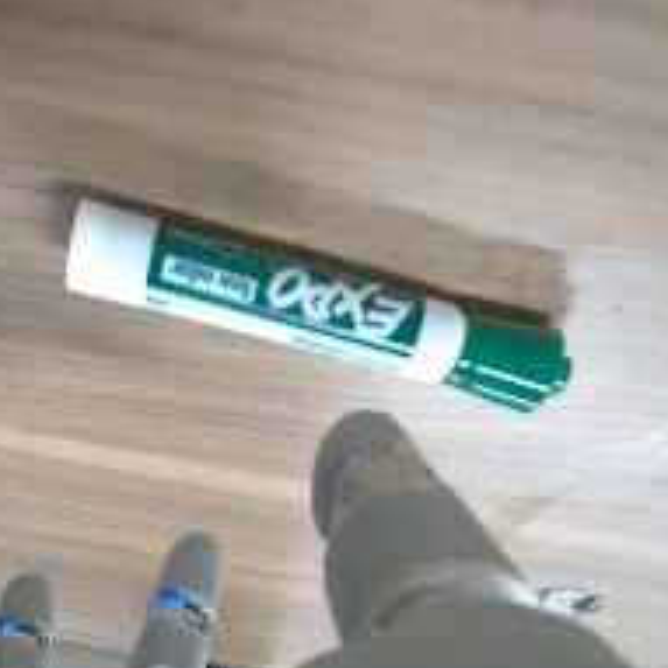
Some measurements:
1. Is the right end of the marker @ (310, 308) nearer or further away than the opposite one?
Further away
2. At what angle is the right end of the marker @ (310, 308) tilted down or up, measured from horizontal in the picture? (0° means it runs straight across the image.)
15 degrees down
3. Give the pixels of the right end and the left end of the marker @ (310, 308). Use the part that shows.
(569, 377) and (70, 243)
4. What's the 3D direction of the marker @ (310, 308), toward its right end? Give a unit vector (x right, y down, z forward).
[0.94, 0.26, 0.23]
